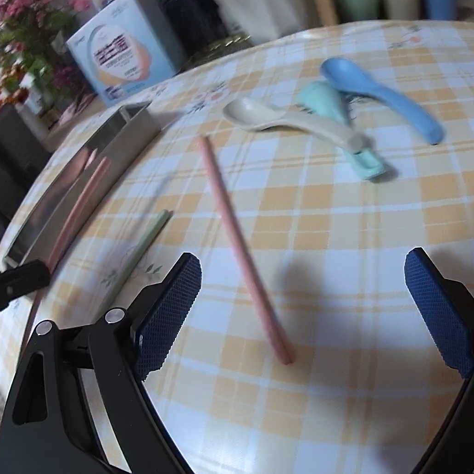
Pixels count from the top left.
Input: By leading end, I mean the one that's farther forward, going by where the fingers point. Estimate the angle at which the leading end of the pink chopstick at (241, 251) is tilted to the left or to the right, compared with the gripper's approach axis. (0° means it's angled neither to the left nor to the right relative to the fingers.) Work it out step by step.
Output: Ends: upper (202, 135); lower (289, 363)
Axis, lower to upper (right, down, forward): [-0.27, -0.72, 0.64]
Fingers: [0.20, -0.43, 0.88]
Result: left by 27°
